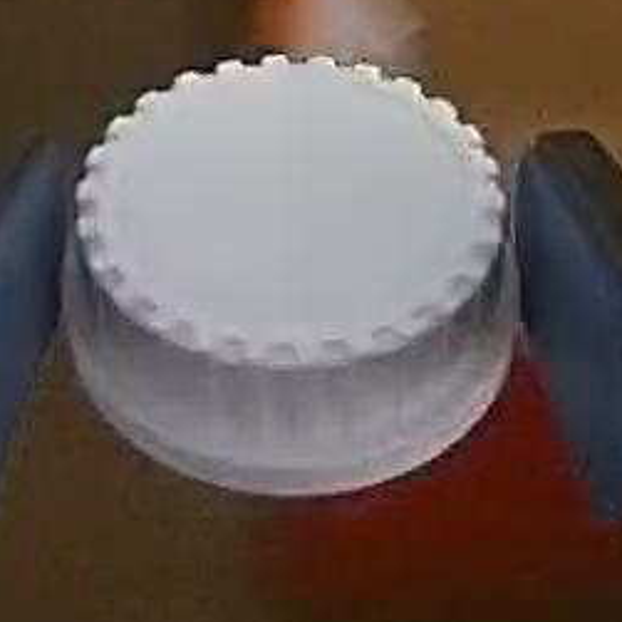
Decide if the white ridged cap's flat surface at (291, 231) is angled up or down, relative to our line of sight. up
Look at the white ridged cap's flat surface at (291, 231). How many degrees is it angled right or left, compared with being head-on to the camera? left by 1°
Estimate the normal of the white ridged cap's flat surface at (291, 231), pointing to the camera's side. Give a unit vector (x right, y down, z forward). [0.00, -0.62, -0.79]
